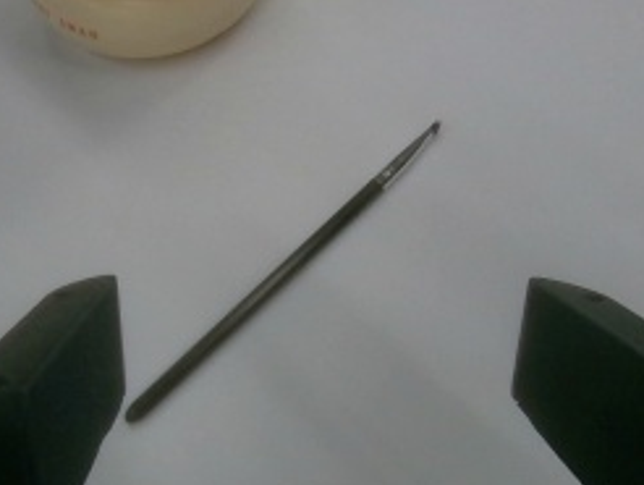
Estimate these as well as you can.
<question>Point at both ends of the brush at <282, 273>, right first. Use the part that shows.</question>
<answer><441, 124> and <126, 420></answer>
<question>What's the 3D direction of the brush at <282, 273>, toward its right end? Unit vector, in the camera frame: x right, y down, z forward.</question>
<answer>(0.68, -0.64, 0.36)</answer>
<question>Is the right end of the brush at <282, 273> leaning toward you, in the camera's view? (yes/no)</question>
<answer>No.</answer>
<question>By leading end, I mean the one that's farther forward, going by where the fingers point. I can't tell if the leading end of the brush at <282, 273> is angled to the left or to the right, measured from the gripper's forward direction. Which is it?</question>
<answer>Right.</answer>
